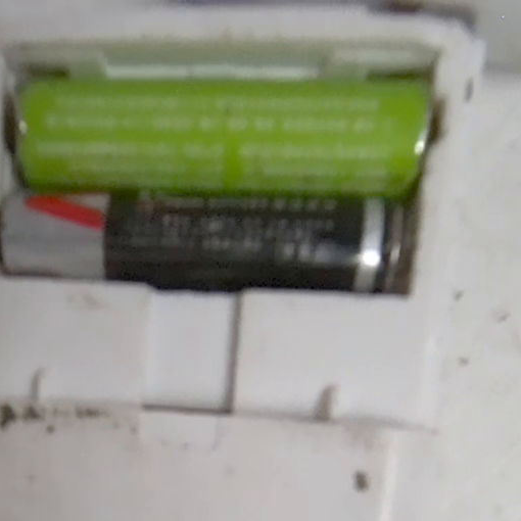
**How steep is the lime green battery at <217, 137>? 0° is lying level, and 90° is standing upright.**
4 deg

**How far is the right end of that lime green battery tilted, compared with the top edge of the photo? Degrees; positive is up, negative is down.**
-1

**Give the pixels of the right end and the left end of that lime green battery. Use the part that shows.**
<427, 143> and <15, 133>

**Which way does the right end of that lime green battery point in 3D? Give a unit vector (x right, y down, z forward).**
(1.00, 0.08, -0.02)

